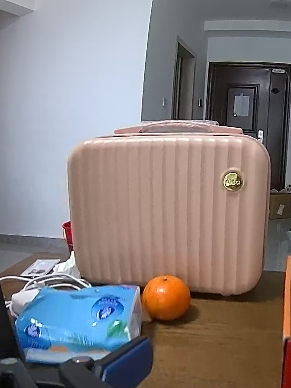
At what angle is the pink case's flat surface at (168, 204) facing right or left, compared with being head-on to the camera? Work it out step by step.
Normal (right, down, forward): (-0.34, 0.15, -0.93)
Result: Left by 16°
